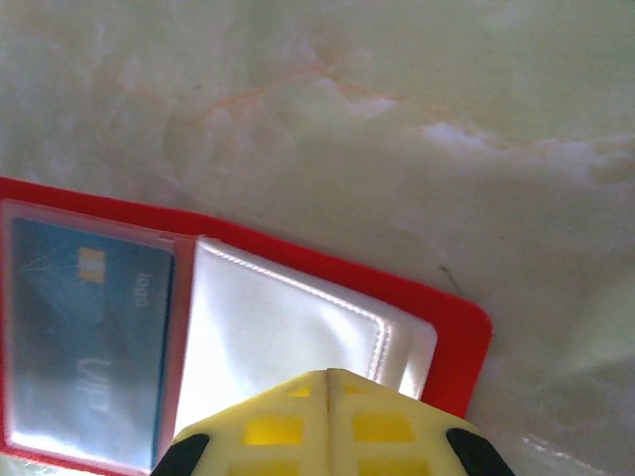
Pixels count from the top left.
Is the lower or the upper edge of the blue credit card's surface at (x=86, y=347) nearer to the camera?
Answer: the upper edge
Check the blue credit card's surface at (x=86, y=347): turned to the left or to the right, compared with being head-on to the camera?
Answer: to the left
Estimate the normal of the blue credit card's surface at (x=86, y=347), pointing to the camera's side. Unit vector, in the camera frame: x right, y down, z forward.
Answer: x=-0.12, y=0.21, z=-0.97
